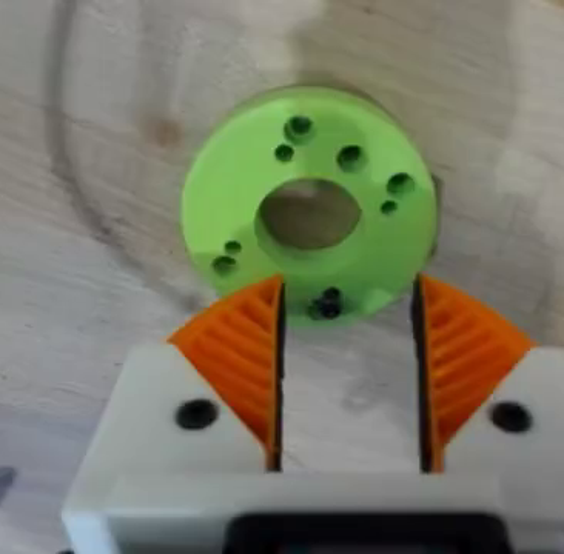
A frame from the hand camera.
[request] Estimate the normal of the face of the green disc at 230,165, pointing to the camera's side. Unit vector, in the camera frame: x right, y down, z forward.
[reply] (-0.06, 0.52, -0.85)
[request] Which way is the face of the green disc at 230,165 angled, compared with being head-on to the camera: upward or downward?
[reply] downward
